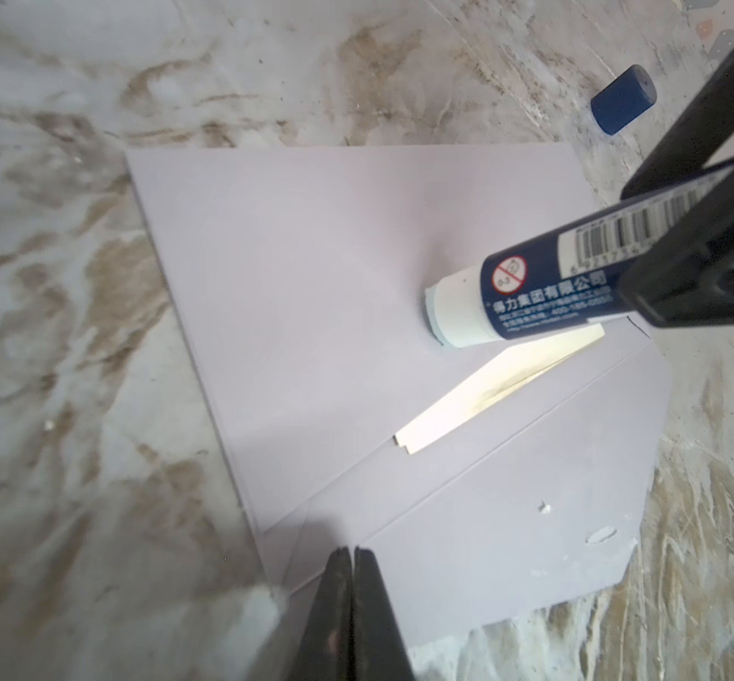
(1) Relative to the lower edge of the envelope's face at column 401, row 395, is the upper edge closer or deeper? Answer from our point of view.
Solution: Deeper
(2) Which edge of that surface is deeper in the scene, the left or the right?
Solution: Right
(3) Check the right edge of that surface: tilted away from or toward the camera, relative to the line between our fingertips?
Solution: Away
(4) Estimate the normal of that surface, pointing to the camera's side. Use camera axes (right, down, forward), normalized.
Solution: [0.49, -0.28, -0.83]
